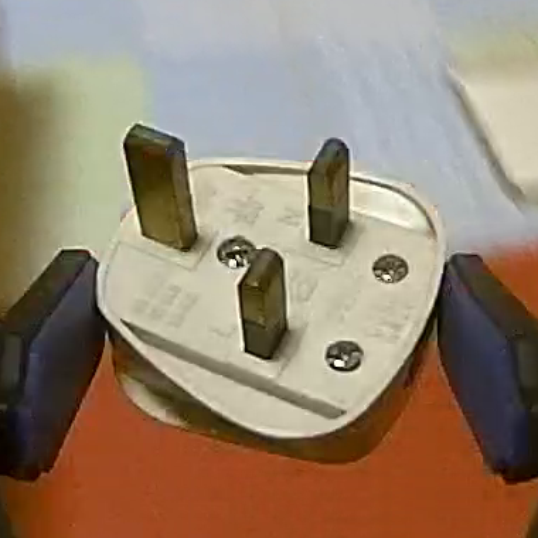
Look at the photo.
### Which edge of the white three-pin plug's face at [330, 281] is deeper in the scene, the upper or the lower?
Upper

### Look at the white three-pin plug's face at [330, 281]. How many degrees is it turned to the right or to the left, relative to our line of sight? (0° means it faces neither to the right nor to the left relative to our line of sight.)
Right by 5 degrees

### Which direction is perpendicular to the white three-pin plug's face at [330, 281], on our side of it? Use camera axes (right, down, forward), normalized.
[0.02, -0.58, -0.82]

